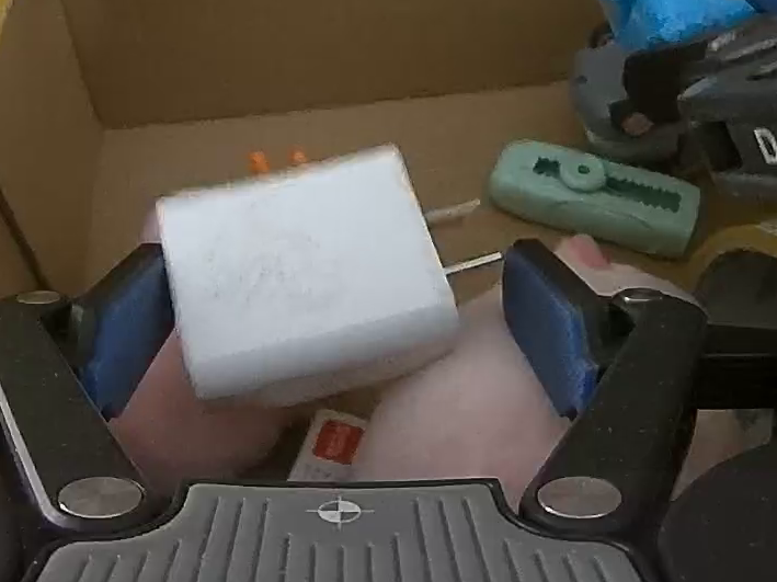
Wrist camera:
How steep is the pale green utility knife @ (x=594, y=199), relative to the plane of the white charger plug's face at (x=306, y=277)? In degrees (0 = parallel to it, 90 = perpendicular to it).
9°.

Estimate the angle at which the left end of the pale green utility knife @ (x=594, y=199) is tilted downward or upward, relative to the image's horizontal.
Up by 16°.

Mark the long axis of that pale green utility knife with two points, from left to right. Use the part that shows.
(x=490, y=169) and (x=698, y=228)

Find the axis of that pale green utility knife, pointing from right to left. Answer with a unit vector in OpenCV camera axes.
(-0.91, -0.33, 0.25)

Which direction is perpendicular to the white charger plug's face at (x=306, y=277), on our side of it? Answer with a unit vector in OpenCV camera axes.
(0.06, -0.38, -0.92)

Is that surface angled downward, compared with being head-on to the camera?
No.

